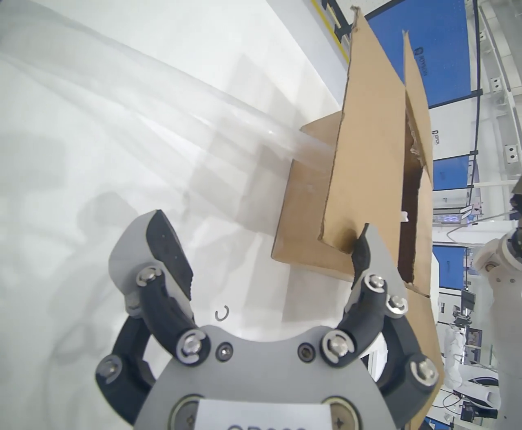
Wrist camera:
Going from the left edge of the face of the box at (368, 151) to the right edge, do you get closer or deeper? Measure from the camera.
deeper
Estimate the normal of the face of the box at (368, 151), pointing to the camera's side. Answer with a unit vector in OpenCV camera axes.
(0.59, -0.06, -0.81)
